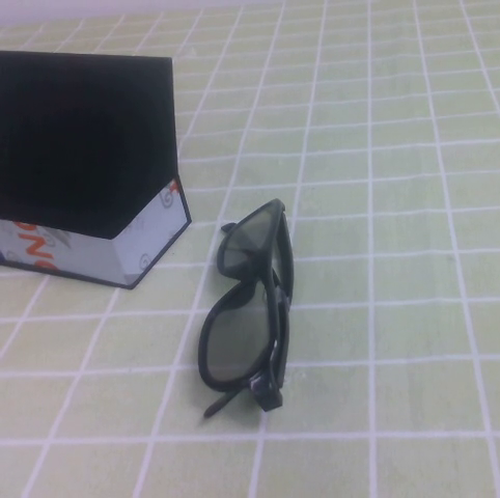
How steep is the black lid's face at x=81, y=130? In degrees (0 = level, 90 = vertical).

52°

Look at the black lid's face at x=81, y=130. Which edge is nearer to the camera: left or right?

right

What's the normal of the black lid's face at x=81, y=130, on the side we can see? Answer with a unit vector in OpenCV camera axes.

(-0.36, 0.04, -0.93)

